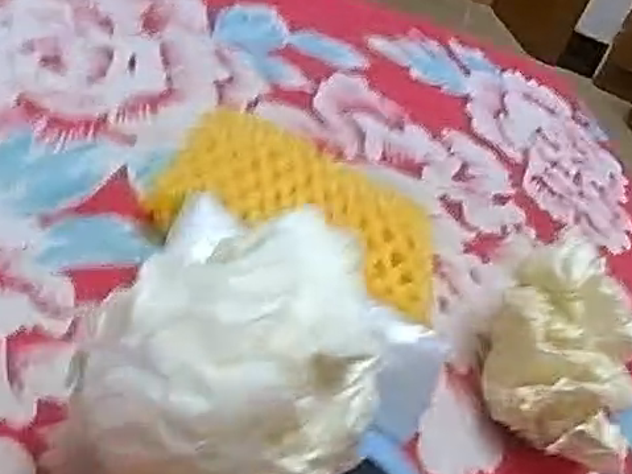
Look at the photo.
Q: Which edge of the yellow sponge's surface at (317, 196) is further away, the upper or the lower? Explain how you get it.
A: Normal (right, down, forward): [0.48, -0.63, -0.62]
Result: Upper
